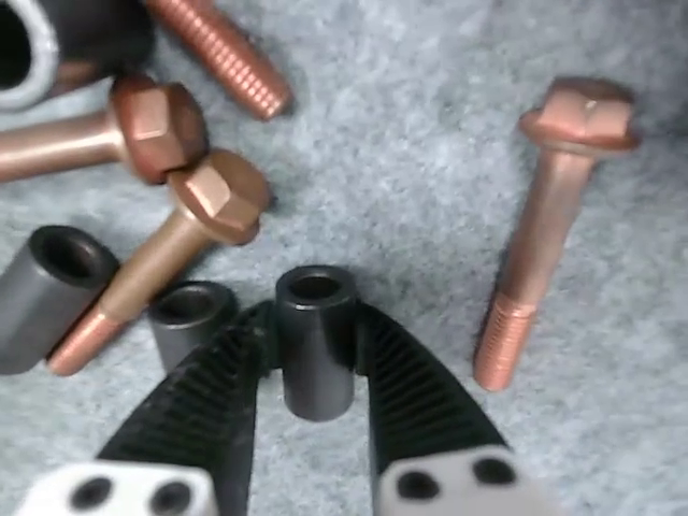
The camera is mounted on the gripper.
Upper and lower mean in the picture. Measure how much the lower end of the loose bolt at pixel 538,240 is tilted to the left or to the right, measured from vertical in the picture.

21 degrees left

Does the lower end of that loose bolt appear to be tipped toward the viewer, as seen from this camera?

no

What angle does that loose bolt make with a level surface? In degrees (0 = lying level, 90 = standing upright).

5 degrees

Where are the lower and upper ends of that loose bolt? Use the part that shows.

483,387 and 600,78

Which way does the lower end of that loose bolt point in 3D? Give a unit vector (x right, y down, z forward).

x=-0.11, y=0.84, z=0.54

